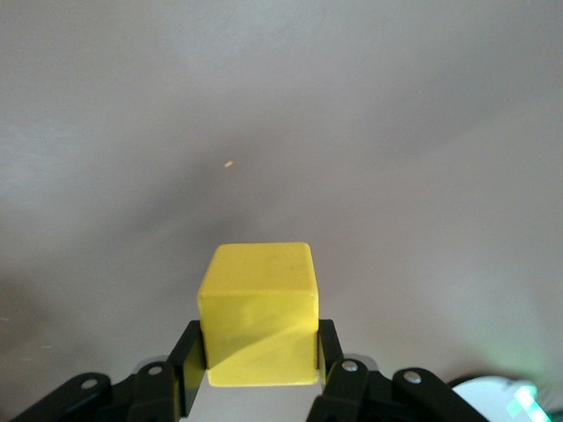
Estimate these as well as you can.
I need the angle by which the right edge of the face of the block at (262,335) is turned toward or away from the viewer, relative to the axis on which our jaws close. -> 3 deg toward
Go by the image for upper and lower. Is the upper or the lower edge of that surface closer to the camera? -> upper
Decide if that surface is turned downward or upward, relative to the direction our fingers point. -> down
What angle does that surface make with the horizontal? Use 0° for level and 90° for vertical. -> 11 deg
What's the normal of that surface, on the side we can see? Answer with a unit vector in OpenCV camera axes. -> x=-0.05, y=0.26, z=-0.96
